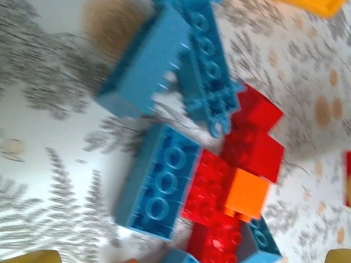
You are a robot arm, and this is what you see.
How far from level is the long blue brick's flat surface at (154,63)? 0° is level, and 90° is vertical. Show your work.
Normal (right, down, forward): (0.58, -0.07, -0.81)
Up: (0.59, -0.06, -0.81)
Result: 1 degree
